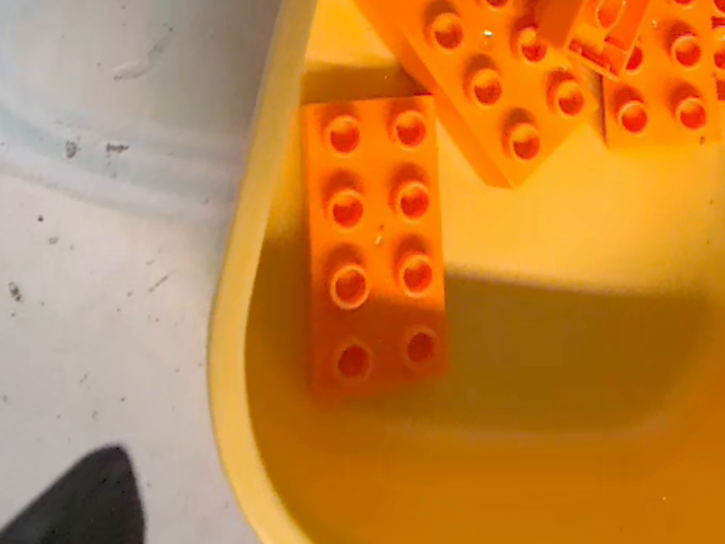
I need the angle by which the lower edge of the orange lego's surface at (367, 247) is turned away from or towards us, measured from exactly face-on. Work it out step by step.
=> Normal (right, down, forward): [0.21, 0.14, -0.97]
Result: away from us by 7 degrees
